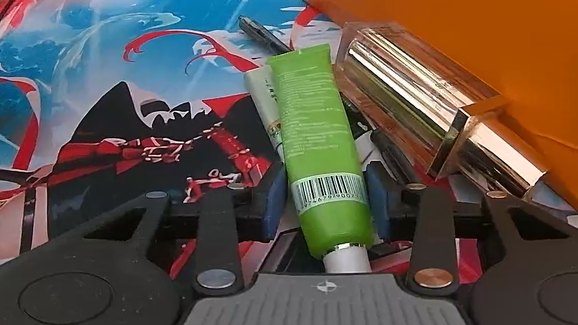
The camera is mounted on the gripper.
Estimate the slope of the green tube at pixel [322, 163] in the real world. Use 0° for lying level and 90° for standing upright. 8°
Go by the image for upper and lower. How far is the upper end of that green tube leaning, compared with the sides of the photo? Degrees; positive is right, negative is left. -12
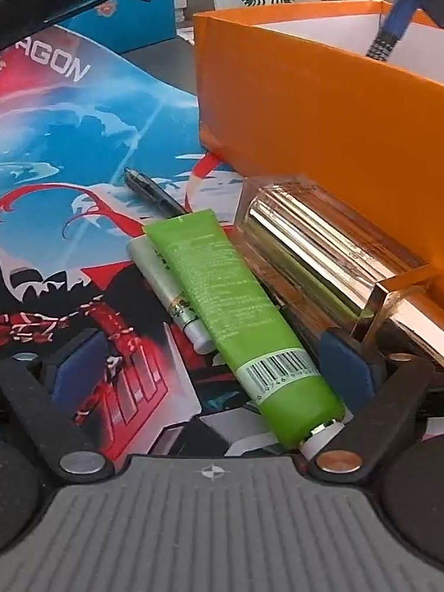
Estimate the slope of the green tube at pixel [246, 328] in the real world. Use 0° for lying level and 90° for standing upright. 3°
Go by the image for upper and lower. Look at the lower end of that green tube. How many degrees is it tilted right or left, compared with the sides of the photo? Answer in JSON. {"direction": "right", "degrees": 34}
